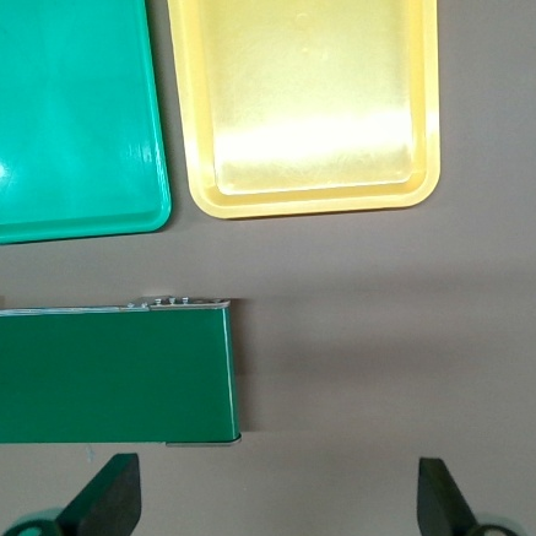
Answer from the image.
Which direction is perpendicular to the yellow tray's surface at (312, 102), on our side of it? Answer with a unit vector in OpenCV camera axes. (-0.17, 0.15, -0.97)
